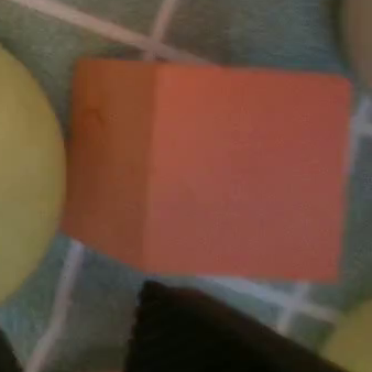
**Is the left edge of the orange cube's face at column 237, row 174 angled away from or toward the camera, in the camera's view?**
toward

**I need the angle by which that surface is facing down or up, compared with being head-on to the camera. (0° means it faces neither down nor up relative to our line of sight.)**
5° down

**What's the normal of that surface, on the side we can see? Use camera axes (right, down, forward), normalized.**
[0.49, 0.08, -0.87]

